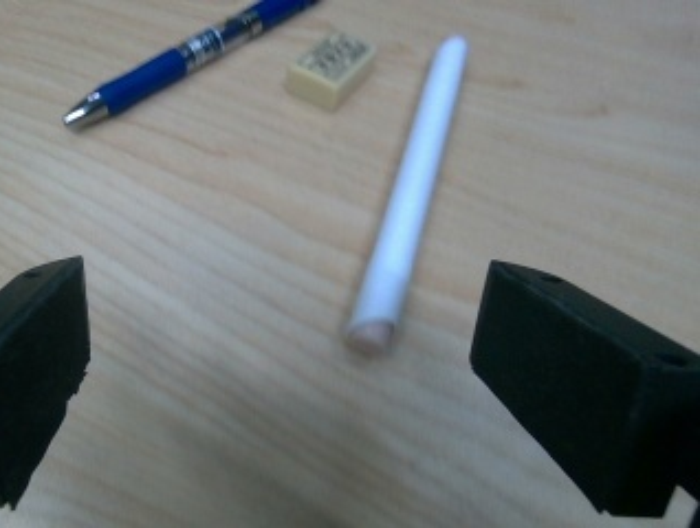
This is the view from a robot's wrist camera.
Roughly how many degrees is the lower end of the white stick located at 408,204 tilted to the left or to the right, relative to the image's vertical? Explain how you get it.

Ends: lower 365,352; upper 457,36
Result: Left by 16 degrees.

